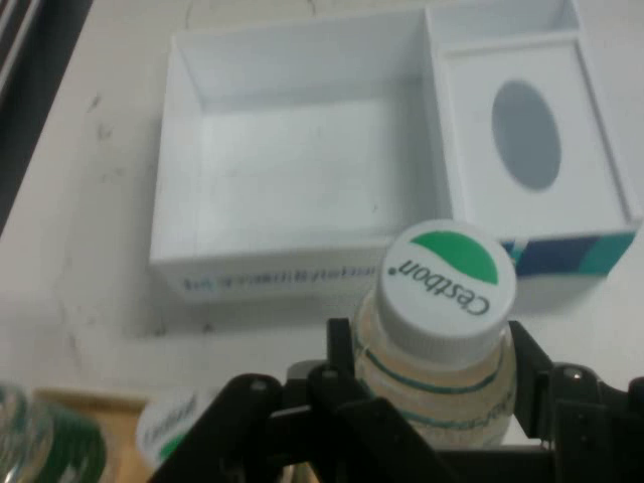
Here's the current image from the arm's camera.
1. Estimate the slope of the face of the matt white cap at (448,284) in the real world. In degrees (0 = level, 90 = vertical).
14°
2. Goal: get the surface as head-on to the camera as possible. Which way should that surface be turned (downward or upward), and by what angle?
Turn it down by 37°
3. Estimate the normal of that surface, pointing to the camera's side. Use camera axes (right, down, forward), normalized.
(-0.09, -0.65, -0.75)
